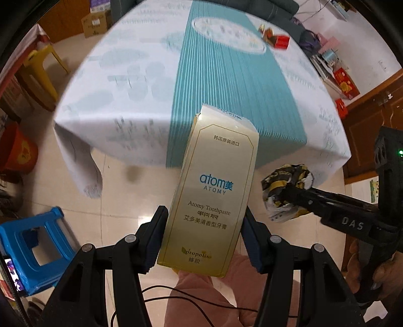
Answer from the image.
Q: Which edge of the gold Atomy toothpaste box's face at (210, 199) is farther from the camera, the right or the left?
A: right
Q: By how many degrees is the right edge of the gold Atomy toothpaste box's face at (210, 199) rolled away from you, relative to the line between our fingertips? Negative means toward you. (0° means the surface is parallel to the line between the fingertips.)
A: 5
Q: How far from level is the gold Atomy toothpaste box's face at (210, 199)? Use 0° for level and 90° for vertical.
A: 9°
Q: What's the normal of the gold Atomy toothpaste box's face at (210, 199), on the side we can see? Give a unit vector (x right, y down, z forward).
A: [0.10, -0.19, -0.98]
